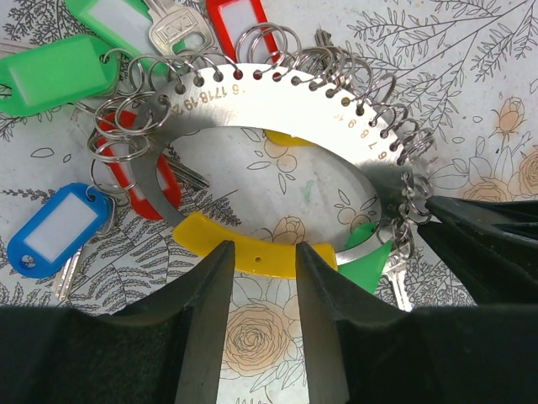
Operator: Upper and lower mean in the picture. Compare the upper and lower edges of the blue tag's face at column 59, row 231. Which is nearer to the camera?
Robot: The upper edge
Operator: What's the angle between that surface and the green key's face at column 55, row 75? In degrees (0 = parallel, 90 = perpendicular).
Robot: 3 degrees
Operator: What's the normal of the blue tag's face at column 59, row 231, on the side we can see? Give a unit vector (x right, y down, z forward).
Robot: x=0.22, y=0.22, z=-0.95
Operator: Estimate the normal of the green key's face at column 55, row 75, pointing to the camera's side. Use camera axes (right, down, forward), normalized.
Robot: x=0.21, y=0.17, z=-0.96
